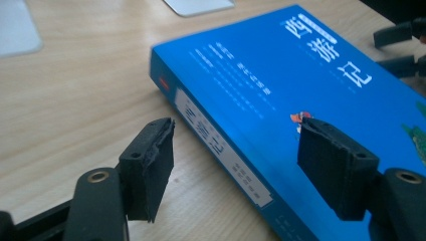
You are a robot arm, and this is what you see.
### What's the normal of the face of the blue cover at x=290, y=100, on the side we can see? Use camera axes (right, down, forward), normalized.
[0.22, -0.54, -0.81]

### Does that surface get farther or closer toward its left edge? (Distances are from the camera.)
closer

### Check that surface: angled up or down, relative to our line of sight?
up

